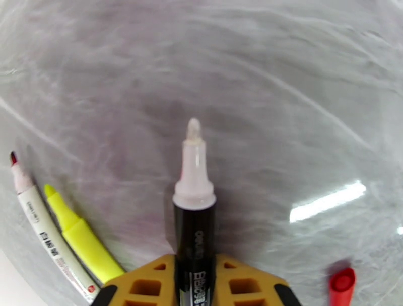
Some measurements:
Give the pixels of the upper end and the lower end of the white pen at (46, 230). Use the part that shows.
(12, 152) and (95, 299)
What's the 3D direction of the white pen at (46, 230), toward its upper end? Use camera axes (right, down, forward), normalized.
x=-0.30, y=-0.93, z=-0.21
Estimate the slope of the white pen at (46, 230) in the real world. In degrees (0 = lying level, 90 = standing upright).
2 degrees
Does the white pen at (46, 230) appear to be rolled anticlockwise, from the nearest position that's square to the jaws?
yes
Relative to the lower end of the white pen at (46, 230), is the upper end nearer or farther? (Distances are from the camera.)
nearer
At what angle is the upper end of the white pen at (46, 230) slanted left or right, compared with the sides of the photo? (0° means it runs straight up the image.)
left by 30 degrees
